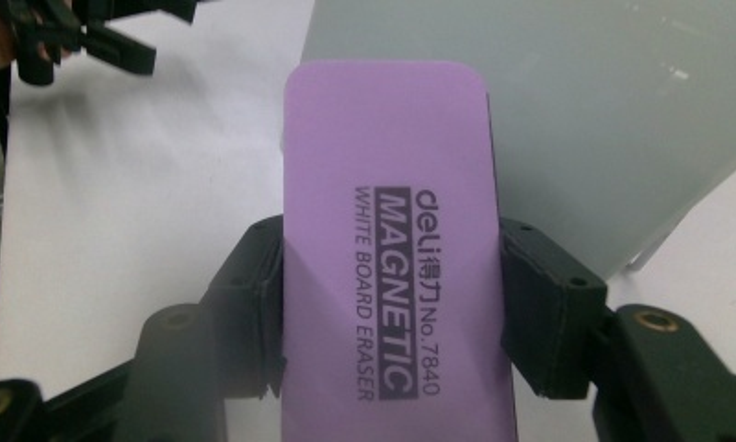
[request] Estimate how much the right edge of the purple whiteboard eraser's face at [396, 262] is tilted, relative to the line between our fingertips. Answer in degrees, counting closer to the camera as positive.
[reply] 2
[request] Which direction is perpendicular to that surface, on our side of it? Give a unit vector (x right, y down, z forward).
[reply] [0.02, -0.12, -0.99]
